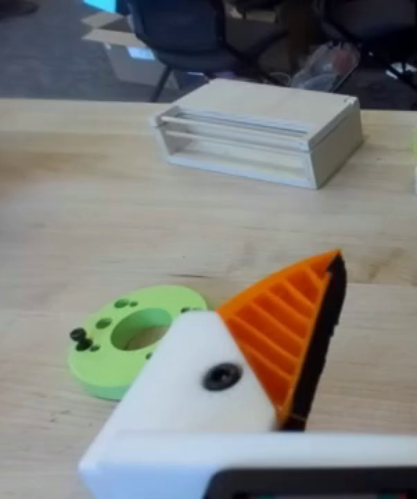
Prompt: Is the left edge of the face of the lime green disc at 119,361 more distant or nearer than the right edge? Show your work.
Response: Normal (right, down, forward): x=-0.28, y=-0.75, z=-0.60
Result: More distant

